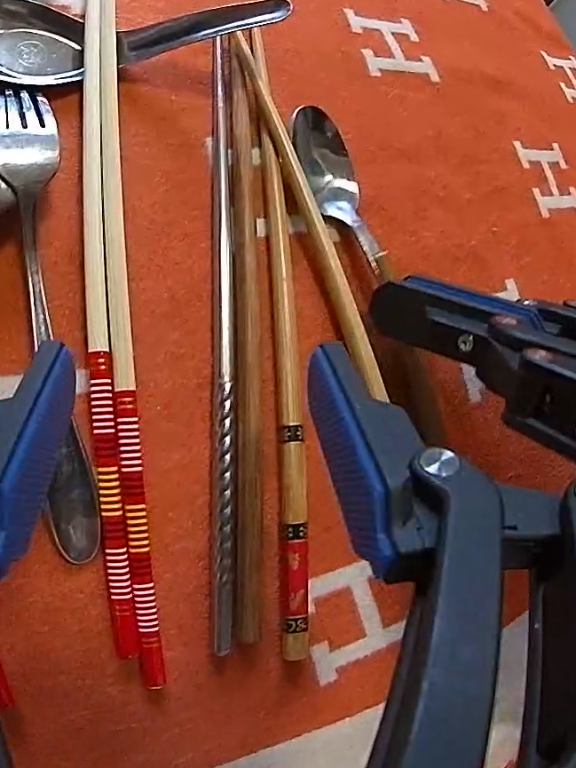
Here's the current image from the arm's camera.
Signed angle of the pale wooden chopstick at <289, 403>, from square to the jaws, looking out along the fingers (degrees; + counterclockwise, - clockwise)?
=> 1
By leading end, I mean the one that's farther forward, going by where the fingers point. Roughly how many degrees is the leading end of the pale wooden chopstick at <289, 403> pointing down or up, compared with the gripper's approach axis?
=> up by 49 deg
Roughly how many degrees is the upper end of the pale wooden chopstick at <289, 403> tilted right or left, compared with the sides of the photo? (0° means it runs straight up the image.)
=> left by 3 deg
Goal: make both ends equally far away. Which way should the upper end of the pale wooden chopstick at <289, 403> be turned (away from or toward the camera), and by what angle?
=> turn it toward the camera by 8 deg
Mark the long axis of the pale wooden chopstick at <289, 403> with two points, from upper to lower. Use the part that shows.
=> <269, 142> and <293, 661>
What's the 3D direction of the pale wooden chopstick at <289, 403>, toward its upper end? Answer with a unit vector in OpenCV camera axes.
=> x=-0.06, y=-0.99, z=0.14
